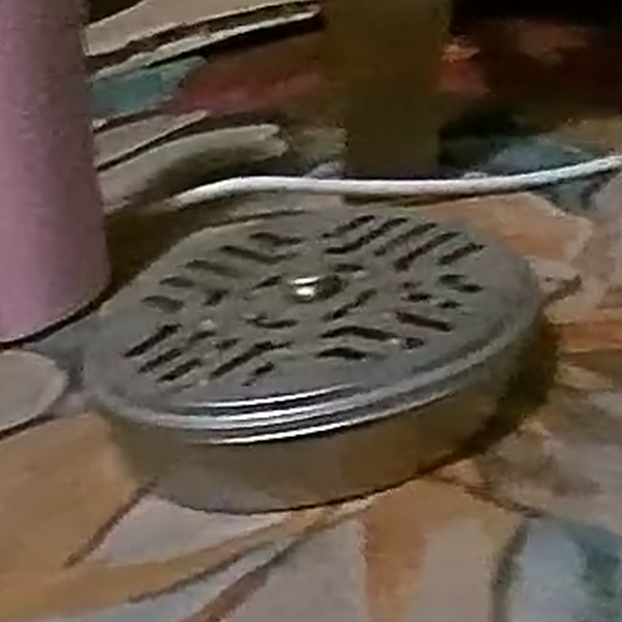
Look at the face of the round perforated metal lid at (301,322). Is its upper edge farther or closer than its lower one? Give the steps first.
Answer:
Normal (right, down, forward): [-0.11, -0.87, -0.48]
Result: farther
